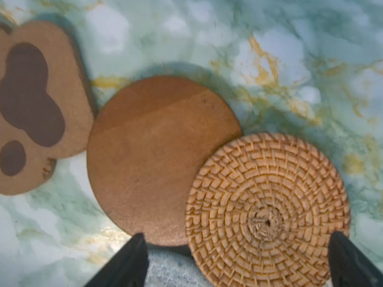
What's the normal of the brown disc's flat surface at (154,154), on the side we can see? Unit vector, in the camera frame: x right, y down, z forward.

(-0.20, 0.19, -0.96)

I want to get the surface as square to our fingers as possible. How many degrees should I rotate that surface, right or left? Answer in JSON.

{"turn": "right", "degrees": 2}

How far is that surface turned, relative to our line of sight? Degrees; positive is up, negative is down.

-14

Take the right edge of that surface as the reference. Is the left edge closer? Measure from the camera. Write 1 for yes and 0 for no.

0

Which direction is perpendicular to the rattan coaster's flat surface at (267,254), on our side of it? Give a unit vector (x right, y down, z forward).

(-0.20, 0.18, -0.96)

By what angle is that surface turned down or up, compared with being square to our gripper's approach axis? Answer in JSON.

{"direction": "up", "degrees": 23}

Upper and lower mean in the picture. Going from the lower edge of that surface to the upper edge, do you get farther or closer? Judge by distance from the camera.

closer

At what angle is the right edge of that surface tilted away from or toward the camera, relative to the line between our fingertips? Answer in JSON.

{"direction": "toward", "degrees": 2}

